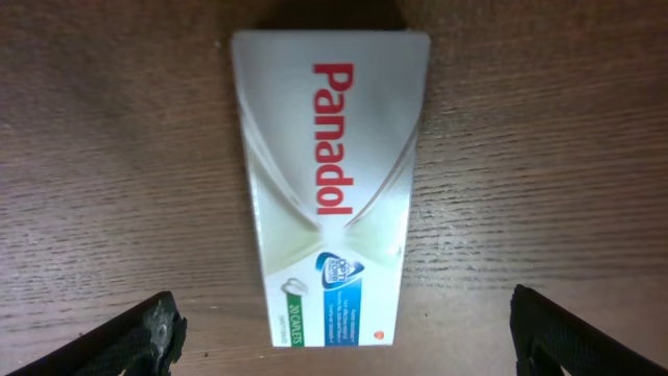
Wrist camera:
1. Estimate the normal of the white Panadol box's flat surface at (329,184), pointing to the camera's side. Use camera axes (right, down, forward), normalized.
(0.03, 0.47, -0.88)
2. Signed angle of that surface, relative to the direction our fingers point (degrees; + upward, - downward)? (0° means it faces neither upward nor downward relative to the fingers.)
-3
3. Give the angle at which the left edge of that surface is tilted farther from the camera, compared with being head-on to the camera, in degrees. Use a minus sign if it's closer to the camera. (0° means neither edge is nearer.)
-1
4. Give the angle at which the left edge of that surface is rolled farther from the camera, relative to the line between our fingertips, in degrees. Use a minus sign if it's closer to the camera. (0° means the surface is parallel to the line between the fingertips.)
-1
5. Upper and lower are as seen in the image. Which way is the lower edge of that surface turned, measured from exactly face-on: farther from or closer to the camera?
Farther from the camera
